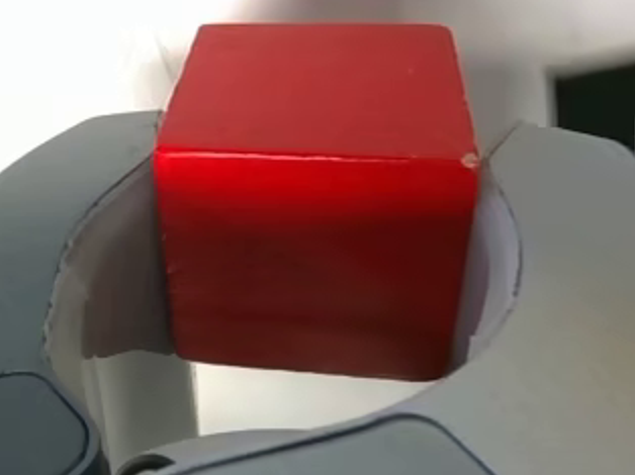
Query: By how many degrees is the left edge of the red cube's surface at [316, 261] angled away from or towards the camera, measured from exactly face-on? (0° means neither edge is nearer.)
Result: away from the camera by 4°
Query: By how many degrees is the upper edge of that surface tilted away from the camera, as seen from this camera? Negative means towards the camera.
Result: -37
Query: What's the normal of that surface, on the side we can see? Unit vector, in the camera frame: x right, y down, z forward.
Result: (-0.05, 0.58, -0.81)
